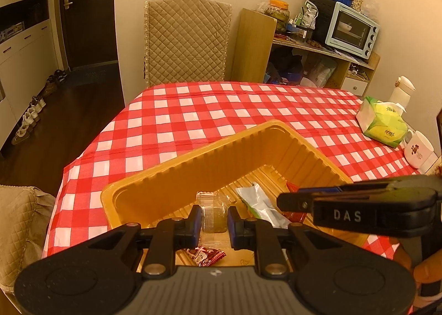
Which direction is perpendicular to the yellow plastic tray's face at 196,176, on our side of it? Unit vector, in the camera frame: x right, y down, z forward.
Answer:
[0.59, 0.40, -0.70]
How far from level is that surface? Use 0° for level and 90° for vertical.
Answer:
72°
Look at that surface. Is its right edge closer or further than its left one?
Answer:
Further
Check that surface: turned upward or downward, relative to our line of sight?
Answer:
Down
